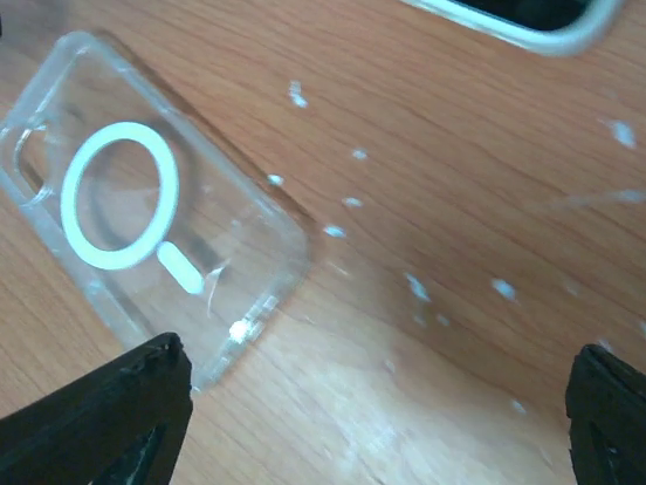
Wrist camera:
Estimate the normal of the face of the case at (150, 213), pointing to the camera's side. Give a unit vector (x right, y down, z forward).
(-0.42, -0.05, -0.91)
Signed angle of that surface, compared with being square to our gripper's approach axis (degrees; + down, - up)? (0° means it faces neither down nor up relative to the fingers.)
-36
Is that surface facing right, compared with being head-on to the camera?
no
